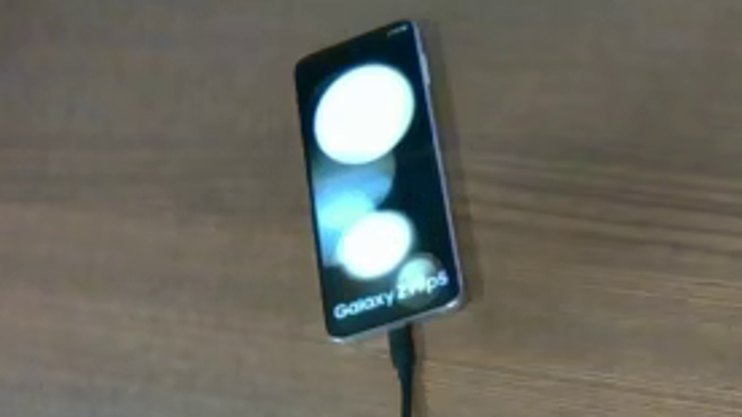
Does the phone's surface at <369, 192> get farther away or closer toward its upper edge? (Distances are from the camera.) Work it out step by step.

Normal (right, down, forward): x=-0.48, y=-0.43, z=-0.76
Result: farther away

